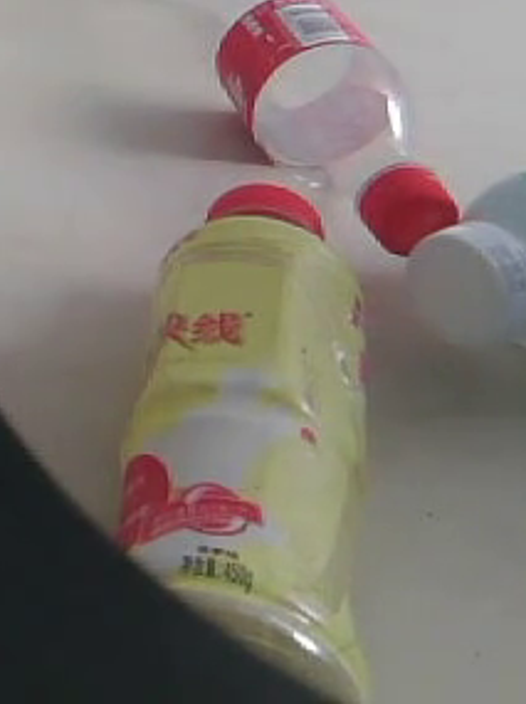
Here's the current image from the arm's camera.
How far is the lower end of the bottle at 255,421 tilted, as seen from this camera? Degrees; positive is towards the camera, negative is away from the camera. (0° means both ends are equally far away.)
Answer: 49
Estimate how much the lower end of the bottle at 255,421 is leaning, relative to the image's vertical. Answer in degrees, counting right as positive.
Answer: -3
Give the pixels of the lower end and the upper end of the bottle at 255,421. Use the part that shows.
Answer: 241,682 and 268,185
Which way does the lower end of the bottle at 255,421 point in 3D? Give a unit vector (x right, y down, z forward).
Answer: (-0.06, 0.64, -0.77)
